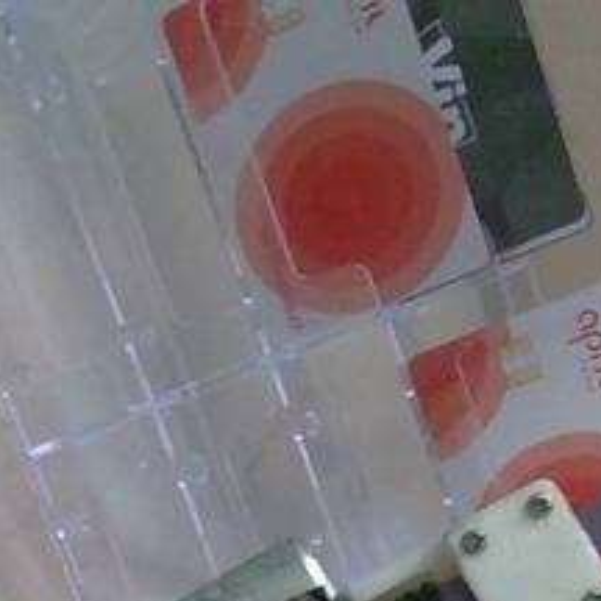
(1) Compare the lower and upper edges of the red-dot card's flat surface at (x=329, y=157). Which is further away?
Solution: upper
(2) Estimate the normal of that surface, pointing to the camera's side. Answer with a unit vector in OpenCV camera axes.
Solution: [0.10, -0.14, -0.98]
